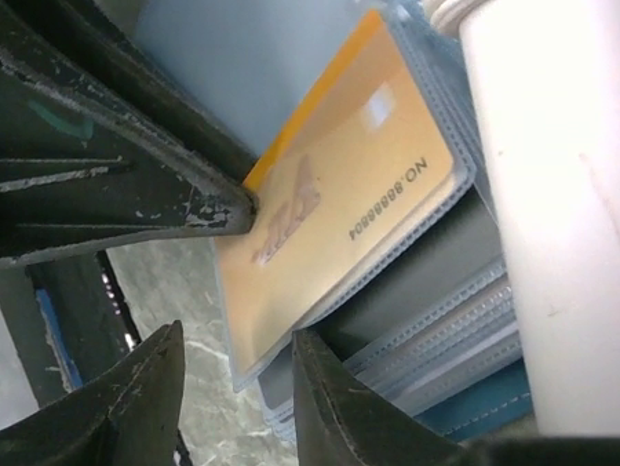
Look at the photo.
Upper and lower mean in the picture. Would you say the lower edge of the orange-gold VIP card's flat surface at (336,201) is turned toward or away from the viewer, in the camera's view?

Toward

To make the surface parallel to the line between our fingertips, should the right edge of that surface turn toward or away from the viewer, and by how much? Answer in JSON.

{"turn": "away", "degrees": 54}

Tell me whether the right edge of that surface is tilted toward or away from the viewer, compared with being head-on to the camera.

Toward

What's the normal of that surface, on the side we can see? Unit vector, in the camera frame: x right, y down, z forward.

(-0.76, -0.11, -0.64)

